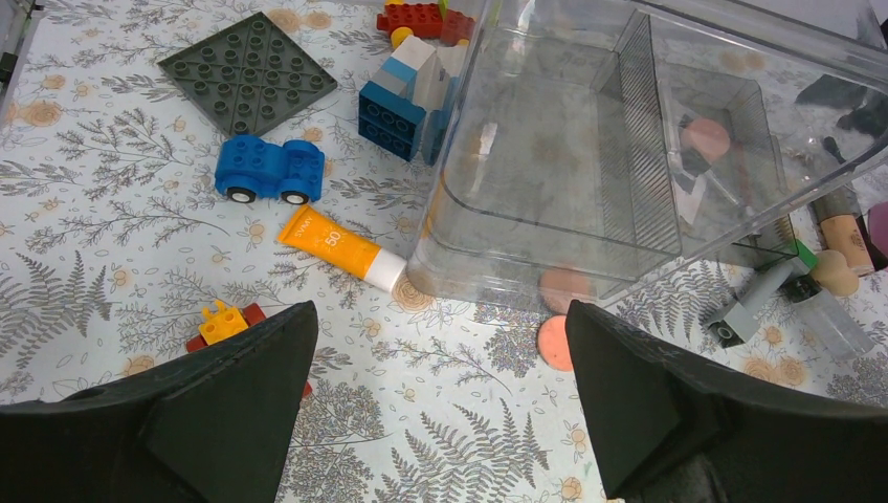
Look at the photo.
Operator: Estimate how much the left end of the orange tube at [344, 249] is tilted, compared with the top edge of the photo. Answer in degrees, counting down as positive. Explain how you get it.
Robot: Ends: left [286, 221]; right [399, 277]
Result: -27
